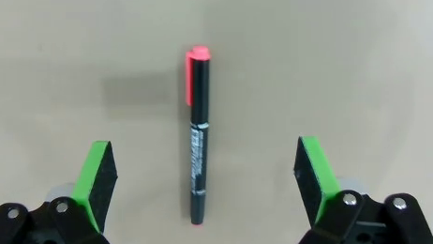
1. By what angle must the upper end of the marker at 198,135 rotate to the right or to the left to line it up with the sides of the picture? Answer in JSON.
{"turn": "none", "degrees": 0}
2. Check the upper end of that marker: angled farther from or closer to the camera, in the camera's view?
closer
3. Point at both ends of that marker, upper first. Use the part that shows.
198,46 and 198,224
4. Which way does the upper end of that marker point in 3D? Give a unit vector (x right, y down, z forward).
x=0.02, y=-0.89, z=-0.45
